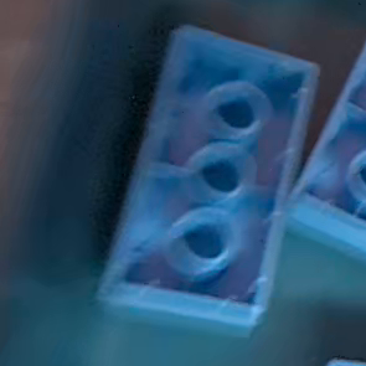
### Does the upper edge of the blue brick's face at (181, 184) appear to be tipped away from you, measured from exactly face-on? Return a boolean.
True

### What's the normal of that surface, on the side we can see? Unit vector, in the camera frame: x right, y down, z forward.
x=0.01, y=-0.29, z=-0.96

